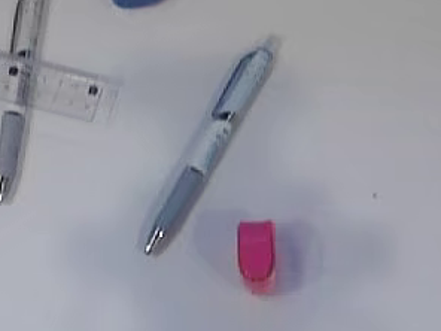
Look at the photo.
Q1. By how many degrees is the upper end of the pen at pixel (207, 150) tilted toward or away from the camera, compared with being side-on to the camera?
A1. Away by 16 degrees.

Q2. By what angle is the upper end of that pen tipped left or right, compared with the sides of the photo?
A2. Right by 29 degrees.

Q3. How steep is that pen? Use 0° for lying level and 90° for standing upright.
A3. 1 degree.

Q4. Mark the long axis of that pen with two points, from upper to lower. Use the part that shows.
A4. (267, 41) and (149, 255)

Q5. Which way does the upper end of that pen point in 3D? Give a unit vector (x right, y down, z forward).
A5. [0.47, -0.85, 0.26]

